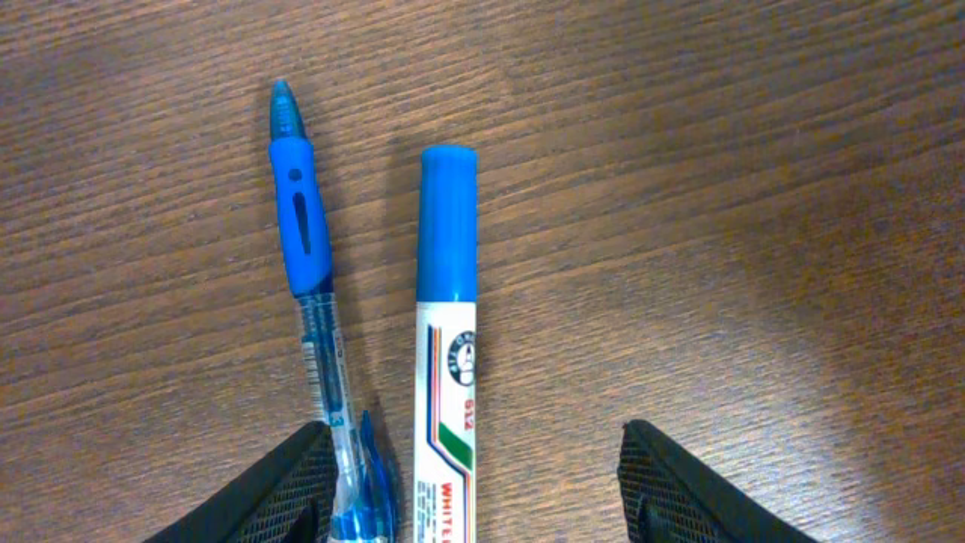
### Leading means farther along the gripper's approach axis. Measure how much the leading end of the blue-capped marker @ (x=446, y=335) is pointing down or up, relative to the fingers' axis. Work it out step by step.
Ends: upper (x=446, y=146); lower (x=446, y=542)
Axis, lower to upper (right, down, forward): [0.00, -1.00, 0.04]
Fingers: [0.01, -0.44, 0.90]
Result: 62° up

